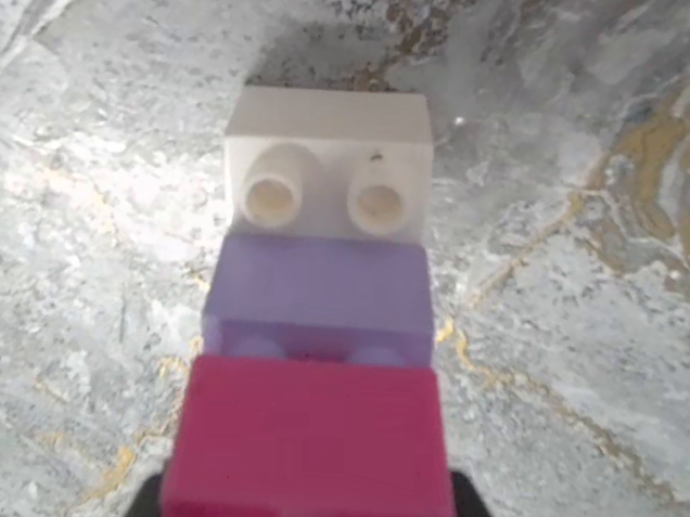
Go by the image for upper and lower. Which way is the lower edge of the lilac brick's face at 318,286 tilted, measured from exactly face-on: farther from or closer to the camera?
Closer
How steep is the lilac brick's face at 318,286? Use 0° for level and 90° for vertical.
80 degrees
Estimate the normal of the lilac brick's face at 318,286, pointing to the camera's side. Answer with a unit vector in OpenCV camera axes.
x=0.05, y=-0.72, z=-0.70
